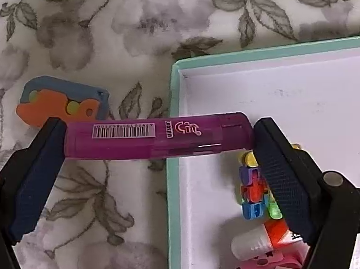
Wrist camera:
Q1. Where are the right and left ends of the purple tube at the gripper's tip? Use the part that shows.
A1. (252,128) and (64,142)

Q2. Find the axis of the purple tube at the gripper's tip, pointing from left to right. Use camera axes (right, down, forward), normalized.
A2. x=0.99, y=-0.08, z=0.13

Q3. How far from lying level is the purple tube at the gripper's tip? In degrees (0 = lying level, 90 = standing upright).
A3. 17°

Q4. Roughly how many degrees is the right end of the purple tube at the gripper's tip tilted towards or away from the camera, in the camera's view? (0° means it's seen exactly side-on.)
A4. 4° away

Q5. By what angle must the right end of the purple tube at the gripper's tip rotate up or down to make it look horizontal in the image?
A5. turn it 4° down

